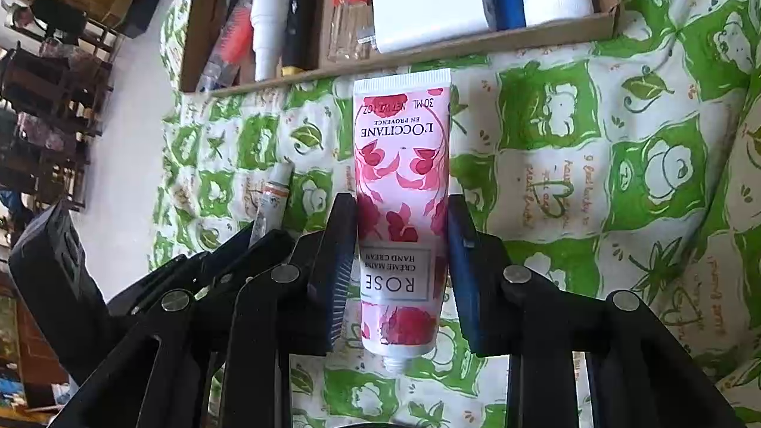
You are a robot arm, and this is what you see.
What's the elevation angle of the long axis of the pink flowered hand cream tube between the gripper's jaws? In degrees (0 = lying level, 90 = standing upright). 2°
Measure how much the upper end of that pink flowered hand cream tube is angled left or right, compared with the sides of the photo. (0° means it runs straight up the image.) 0°
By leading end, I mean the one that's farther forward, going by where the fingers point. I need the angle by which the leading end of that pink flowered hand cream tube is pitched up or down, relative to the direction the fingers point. 54° up
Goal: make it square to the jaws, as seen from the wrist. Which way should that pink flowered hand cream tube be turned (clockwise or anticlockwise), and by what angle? 0°
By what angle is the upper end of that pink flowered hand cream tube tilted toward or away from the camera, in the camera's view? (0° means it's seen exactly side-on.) 7° away
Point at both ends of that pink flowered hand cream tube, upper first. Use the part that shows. (402,68) and (404,362)
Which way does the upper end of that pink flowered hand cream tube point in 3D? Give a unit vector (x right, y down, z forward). [0.01, -0.99, 0.11]
